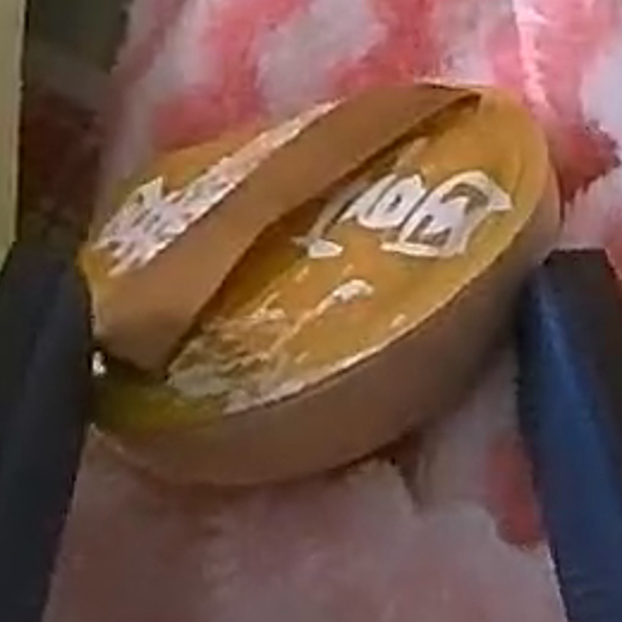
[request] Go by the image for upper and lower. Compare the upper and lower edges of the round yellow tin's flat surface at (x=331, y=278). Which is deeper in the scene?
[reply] The upper edge.
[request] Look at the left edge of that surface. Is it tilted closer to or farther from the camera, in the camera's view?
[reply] Farther from the camera.
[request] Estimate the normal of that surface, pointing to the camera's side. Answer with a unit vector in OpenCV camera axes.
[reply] x=-0.34, y=-0.64, z=-0.69
